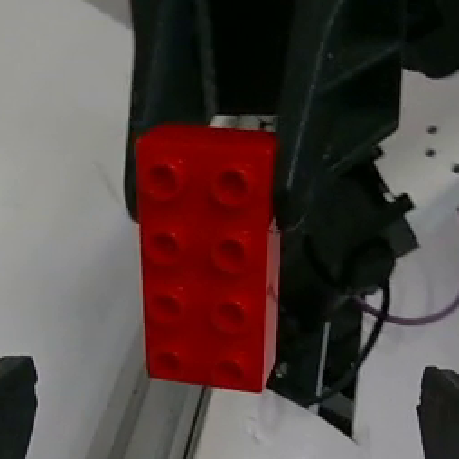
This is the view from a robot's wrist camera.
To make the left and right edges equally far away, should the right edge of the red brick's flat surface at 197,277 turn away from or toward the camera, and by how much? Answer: turn it 13° away from the camera
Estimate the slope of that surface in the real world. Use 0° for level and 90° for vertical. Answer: 71°
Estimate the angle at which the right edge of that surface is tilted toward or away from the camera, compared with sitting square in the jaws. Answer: 7° toward
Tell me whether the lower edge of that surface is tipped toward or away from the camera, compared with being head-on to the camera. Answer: away
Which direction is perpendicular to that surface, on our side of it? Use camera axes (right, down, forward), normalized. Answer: [-0.17, 0.29, -0.94]
